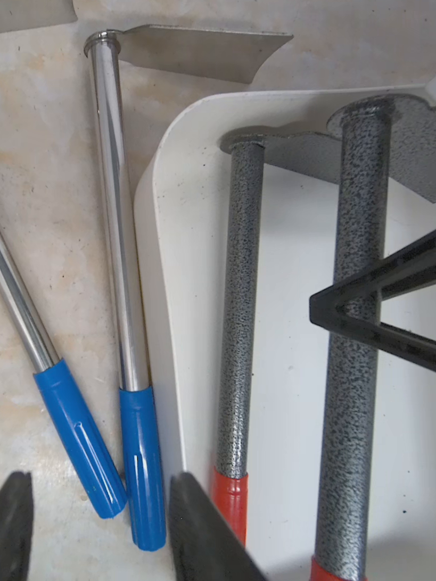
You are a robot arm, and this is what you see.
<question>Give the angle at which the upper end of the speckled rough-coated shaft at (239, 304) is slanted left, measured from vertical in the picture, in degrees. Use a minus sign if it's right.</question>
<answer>-3</answer>
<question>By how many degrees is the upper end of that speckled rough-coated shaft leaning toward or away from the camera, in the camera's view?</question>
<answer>5 degrees toward the camera.</answer>
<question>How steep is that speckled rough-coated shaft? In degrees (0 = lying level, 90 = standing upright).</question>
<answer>2 degrees.</answer>
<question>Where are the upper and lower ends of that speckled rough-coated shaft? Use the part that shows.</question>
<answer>(248, 139) and (229, 477)</answer>
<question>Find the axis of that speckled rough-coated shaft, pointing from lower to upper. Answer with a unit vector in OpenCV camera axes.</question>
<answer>x=0.06, y=-1.00, z=-0.04</answer>
